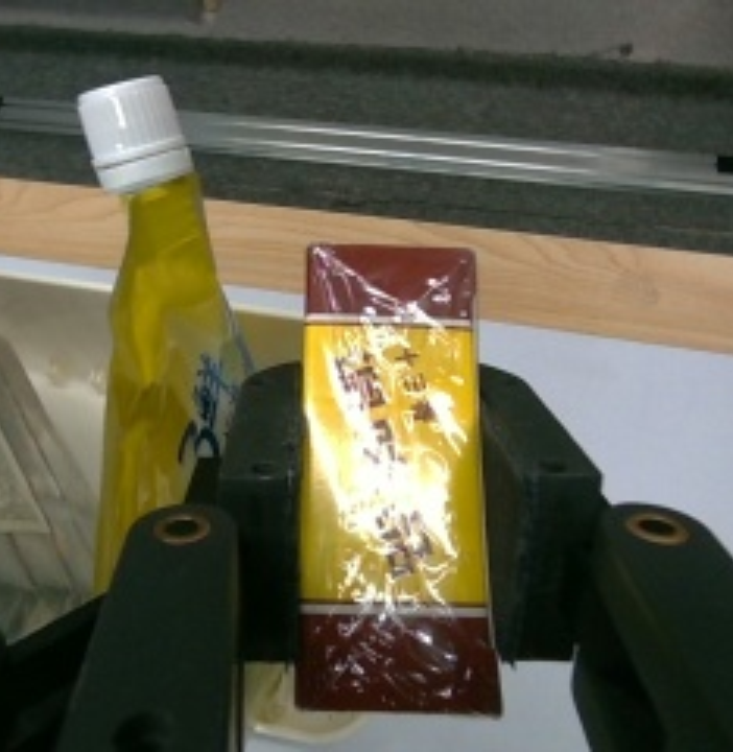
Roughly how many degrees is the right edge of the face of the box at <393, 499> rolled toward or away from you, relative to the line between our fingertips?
Toward by 2°.

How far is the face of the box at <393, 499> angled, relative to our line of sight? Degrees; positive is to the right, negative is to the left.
5

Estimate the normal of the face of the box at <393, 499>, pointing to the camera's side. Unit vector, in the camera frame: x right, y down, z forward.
(0.05, -0.28, -0.96)

